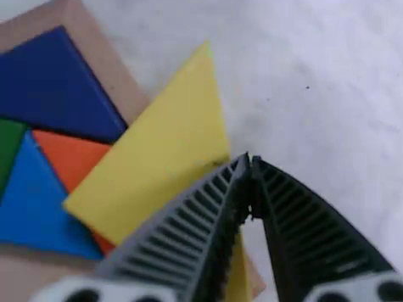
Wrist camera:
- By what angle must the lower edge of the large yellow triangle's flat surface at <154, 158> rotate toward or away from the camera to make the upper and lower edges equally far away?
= Turn it 1 degree away from the camera.
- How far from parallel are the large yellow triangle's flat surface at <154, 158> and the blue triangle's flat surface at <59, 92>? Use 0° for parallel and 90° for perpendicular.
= 13 degrees.
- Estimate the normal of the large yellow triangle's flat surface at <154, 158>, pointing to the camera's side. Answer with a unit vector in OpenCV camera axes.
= x=0.21, y=-0.03, z=-0.98
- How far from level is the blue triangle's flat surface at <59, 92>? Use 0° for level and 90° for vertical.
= 3 degrees.
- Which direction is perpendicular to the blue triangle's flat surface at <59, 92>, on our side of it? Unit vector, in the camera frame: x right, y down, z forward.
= x=0.00, y=0.06, z=-1.00
